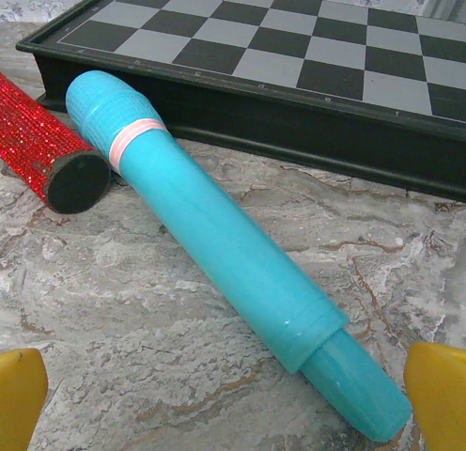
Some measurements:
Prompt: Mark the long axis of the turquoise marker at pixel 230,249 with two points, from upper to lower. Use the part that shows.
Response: 76,78 and 395,434

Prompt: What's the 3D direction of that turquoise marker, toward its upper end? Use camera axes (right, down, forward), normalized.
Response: (-0.63, -0.67, 0.39)

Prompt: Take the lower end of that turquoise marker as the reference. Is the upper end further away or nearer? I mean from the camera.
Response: Further away

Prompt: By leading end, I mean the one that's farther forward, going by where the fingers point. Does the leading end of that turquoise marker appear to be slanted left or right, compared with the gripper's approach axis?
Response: Left

